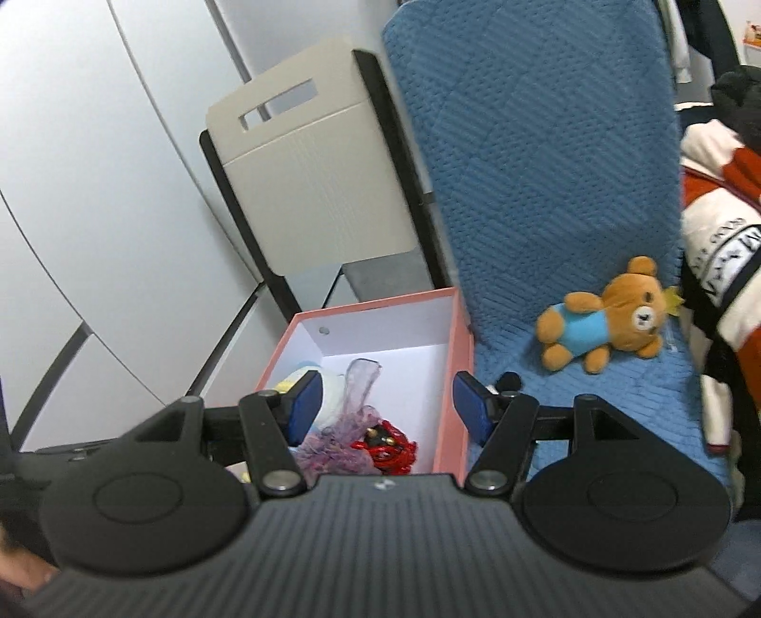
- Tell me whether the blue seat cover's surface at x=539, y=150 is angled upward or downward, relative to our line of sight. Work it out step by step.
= Normal (right, down, forward): (-0.26, 0.59, -0.76)
Result: downward
